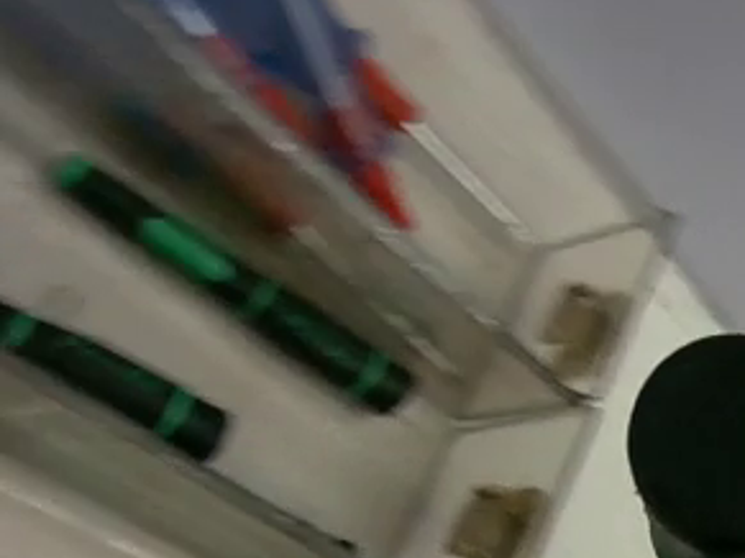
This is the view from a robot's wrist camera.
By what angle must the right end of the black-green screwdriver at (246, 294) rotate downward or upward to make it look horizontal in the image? turn it 36 degrees up
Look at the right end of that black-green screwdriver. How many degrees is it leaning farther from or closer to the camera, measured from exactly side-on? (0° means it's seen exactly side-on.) 12 degrees farther
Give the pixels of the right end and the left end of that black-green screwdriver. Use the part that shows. (399, 405) and (58, 160)
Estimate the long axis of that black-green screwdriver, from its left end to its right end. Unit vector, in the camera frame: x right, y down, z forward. [0.74, 0.62, 0.27]
